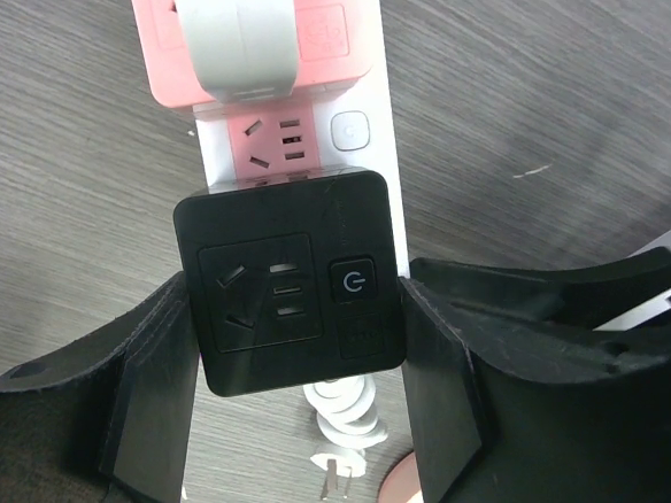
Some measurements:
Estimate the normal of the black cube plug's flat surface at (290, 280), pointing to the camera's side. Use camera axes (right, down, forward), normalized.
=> (0.12, 0.18, -0.98)
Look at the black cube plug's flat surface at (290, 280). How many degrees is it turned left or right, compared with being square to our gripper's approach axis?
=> Right by 4 degrees
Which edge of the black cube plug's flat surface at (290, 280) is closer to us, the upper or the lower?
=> The upper edge
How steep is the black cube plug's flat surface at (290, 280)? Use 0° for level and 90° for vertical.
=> 11 degrees
